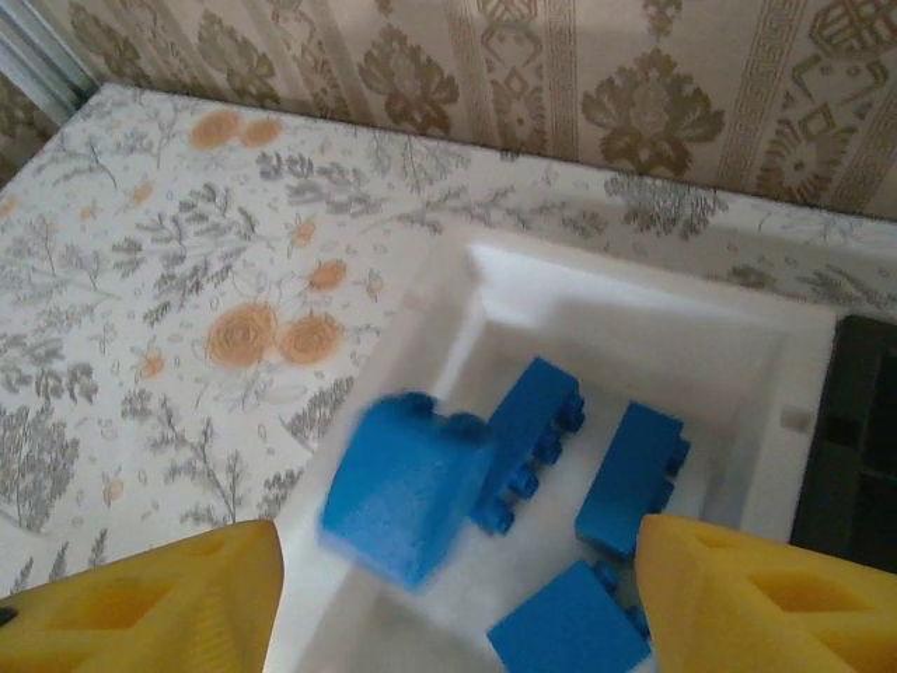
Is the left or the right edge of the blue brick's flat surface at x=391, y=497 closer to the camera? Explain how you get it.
Normal (right, down, forward): [-0.14, -0.21, -0.97]
Result: right

